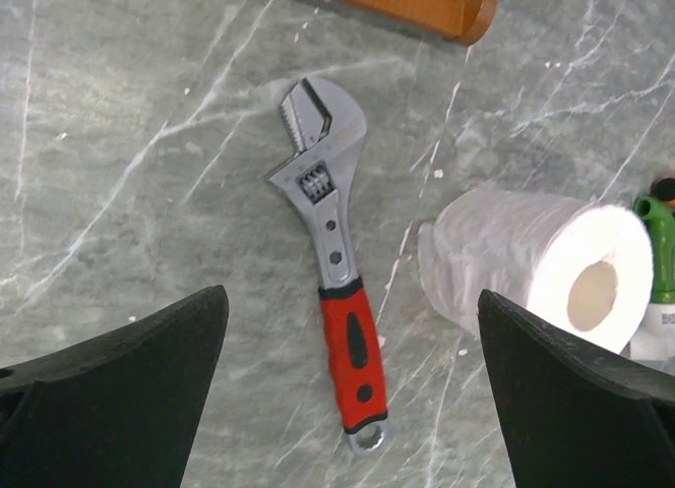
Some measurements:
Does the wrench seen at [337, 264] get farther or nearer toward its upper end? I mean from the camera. nearer
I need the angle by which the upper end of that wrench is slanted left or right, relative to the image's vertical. left by 8°
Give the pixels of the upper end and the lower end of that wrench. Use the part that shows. [310, 77] and [366, 454]
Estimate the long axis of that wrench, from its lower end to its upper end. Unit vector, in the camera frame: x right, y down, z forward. x=-0.14, y=-0.96, z=-0.25
